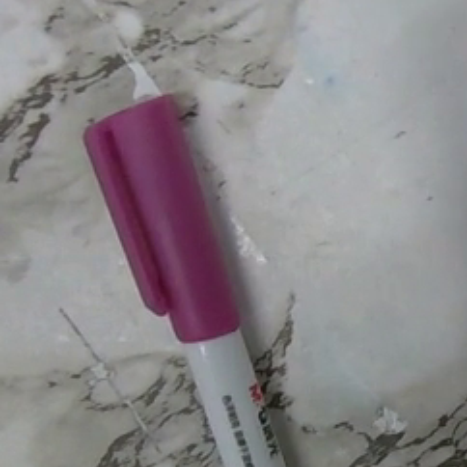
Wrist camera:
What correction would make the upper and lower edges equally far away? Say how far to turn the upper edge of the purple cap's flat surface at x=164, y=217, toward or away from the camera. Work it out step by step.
Normal (right, down, forward): (0.03, 0.08, -1.00)
Result: Turn it away from the camera by 4°
